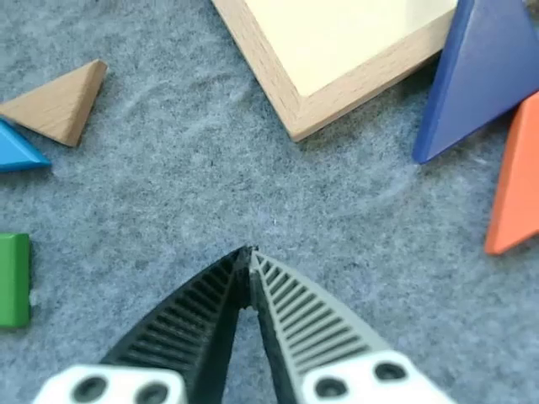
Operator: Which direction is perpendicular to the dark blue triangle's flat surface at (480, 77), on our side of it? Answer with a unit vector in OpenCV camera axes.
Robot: (-0.06, 0.18, -0.98)
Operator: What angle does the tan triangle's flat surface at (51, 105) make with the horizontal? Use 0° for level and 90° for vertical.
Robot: 2 degrees
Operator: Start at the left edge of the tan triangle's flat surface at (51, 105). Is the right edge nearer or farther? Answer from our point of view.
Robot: nearer
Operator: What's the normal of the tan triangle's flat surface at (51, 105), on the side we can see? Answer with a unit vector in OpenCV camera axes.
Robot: (-0.15, -0.05, -0.99)
